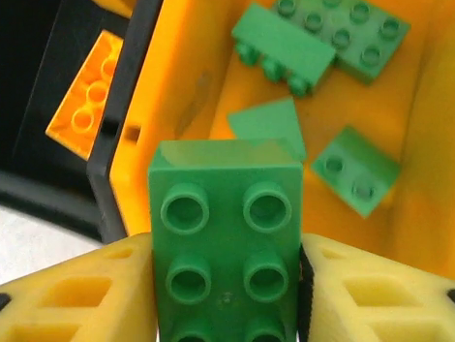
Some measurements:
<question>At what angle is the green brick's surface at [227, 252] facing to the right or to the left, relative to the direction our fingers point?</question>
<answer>right by 1 degree</answer>
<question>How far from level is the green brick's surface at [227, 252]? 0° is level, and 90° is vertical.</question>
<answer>23 degrees</answer>
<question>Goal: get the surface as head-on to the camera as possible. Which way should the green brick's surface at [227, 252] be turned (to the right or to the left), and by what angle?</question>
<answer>turn it left by 1 degree</answer>
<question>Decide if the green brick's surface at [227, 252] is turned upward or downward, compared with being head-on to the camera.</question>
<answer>down</answer>
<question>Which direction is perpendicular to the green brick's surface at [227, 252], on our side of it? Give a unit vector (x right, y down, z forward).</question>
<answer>(0.02, 0.30, -0.95)</answer>
